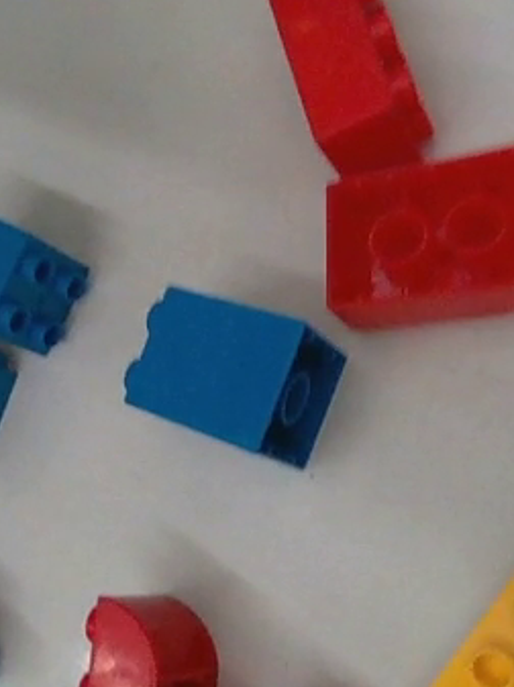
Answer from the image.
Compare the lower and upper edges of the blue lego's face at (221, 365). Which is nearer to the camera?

lower

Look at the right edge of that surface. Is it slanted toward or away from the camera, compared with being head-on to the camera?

toward

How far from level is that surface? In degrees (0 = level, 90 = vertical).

1 degree

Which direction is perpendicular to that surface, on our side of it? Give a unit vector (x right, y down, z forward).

(-0.38, -0.27, -0.89)

